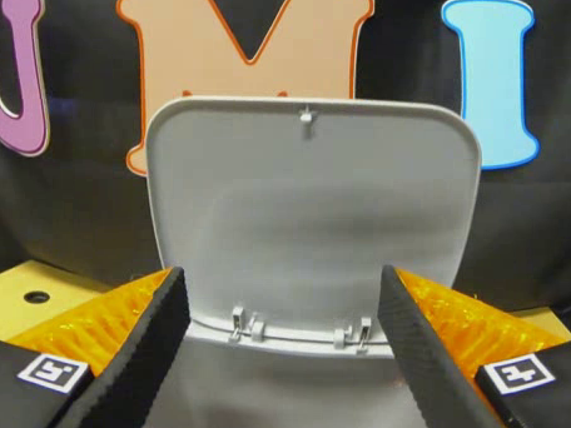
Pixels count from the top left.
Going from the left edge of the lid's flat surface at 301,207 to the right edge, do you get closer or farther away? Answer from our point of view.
Closer
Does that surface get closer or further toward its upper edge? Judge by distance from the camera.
Closer
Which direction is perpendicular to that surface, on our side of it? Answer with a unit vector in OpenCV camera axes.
x=-0.22, y=0.50, z=-0.84
